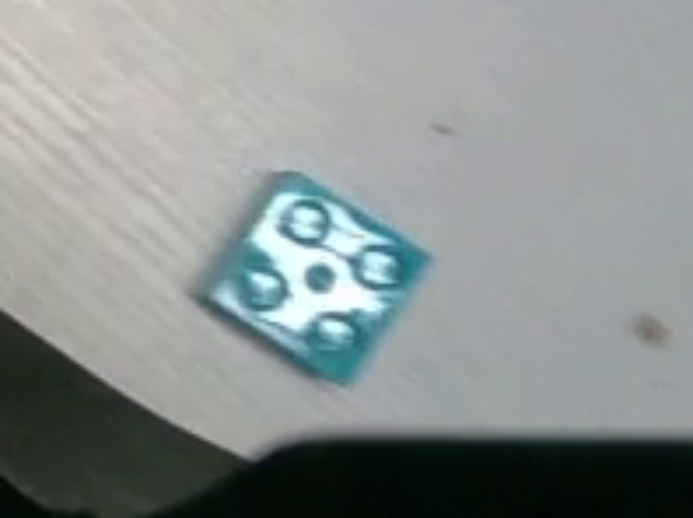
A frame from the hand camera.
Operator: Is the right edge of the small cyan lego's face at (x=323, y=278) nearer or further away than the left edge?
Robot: further away
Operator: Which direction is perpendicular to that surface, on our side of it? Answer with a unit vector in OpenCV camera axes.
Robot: [0.21, 0.04, -0.98]
